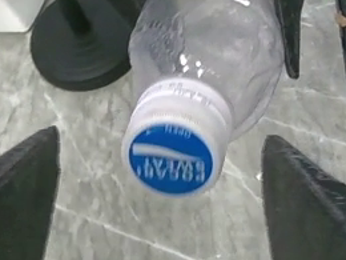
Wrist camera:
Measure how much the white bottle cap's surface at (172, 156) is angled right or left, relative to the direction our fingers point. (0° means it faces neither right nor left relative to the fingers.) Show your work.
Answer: Normal (right, down, forward): (-0.19, 0.50, -0.84)
Fingers: (0.02, -0.82, 0.57)
Result: left by 10°
